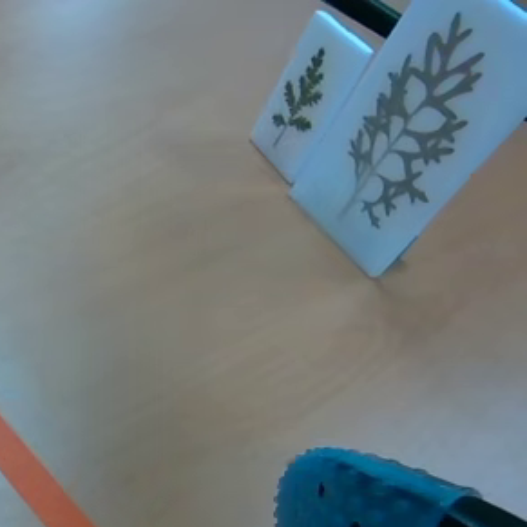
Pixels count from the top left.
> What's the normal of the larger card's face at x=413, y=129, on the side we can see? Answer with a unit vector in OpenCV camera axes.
x=-0.69, y=0.18, z=-0.70
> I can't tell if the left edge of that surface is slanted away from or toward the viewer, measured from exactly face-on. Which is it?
Away from the viewer
